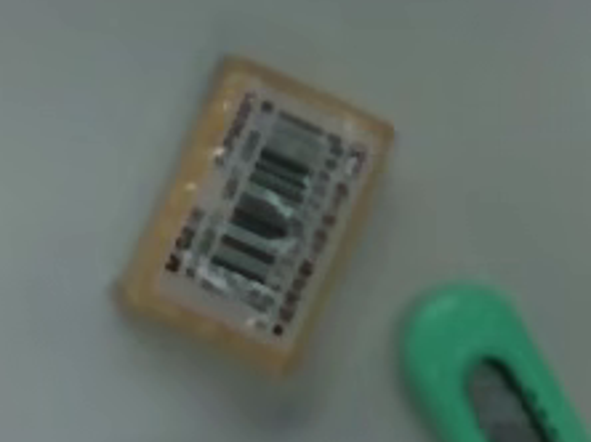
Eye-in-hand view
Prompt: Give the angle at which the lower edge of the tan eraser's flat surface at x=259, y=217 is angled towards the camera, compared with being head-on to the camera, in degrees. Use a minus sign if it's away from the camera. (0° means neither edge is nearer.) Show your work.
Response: Normal (right, down, forward): (0.11, -0.08, -0.99)
Result: 5

